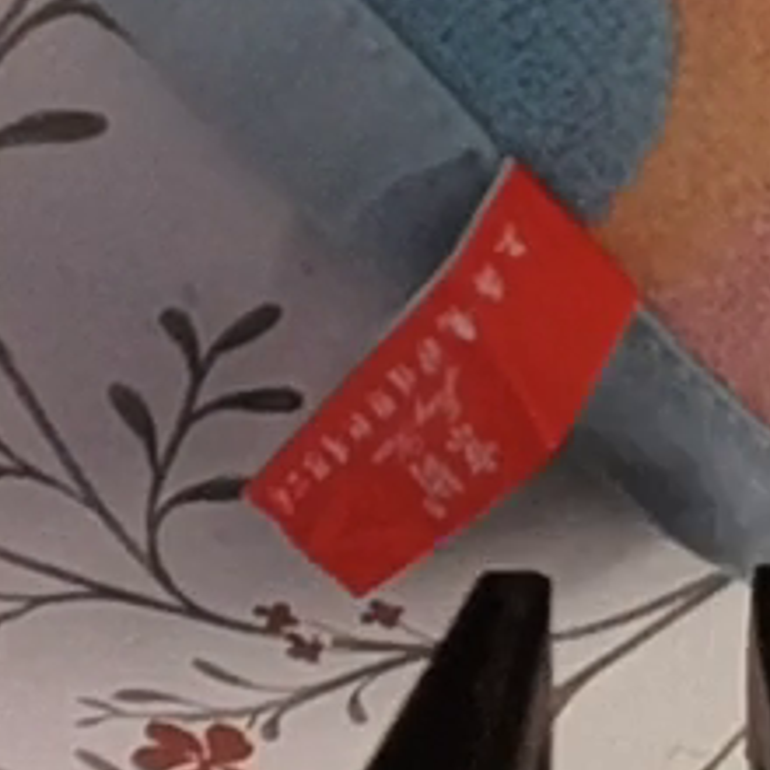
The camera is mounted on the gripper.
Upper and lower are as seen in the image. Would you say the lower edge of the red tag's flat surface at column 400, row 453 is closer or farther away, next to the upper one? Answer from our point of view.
farther away

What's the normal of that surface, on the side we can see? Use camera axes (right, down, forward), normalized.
[-0.49, 0.46, -0.74]

